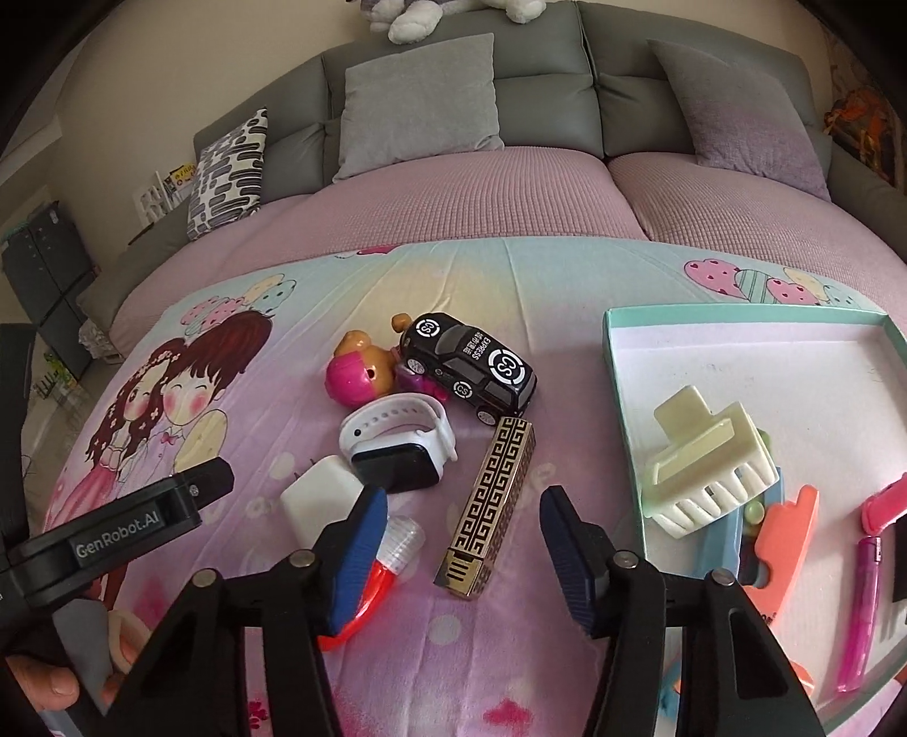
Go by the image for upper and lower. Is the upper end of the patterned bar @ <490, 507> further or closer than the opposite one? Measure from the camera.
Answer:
Further
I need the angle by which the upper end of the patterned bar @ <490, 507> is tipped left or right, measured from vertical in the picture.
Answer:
Right by 20°
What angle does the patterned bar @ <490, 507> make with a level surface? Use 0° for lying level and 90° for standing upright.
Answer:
1°
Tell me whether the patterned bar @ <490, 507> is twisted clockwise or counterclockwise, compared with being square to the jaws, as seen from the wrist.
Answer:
Clockwise
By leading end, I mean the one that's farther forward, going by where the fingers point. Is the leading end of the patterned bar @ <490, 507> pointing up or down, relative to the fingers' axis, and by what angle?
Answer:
Up by 42°
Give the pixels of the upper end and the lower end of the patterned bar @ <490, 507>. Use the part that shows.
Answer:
<520, 419> and <456, 595>
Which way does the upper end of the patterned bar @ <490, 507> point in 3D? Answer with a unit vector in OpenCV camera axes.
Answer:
(0.36, -0.73, 0.57)
